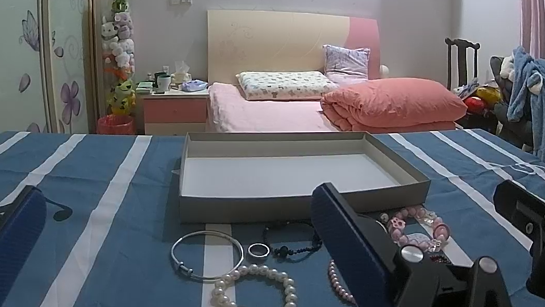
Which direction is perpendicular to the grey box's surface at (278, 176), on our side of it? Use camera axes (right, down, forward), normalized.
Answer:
(0.09, -0.92, -0.39)
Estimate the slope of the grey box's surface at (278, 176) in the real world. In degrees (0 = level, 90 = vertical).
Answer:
0°
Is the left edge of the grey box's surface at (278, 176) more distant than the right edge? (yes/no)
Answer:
no
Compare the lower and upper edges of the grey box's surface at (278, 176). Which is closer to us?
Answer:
the lower edge
